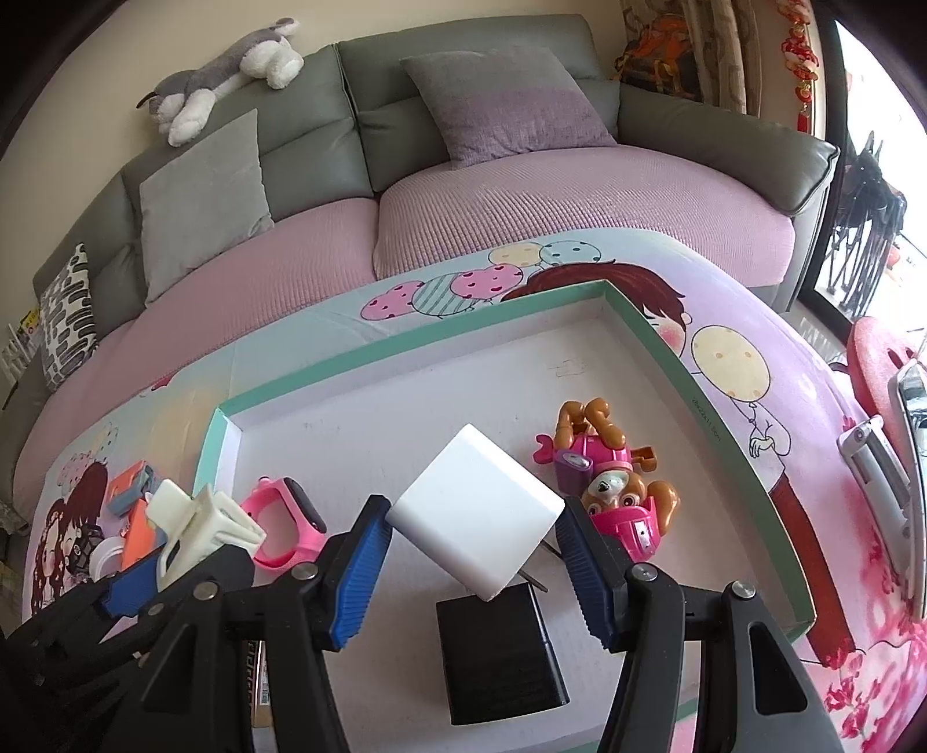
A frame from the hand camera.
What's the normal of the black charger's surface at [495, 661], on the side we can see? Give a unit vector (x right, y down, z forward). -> [-0.22, -0.70, -0.68]
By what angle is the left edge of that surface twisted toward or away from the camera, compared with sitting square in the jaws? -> 12° away.
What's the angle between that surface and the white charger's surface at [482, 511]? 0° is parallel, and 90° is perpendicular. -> 26°.
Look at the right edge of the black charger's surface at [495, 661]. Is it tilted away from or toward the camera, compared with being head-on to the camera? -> Toward.
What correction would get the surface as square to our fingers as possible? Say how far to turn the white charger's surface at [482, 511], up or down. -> Turn it 36° down.
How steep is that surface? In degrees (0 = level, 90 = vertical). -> 23°.
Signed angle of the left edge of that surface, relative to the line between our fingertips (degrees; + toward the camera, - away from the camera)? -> 6
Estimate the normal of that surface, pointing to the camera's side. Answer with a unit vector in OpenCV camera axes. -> [0.08, -0.44, -0.89]
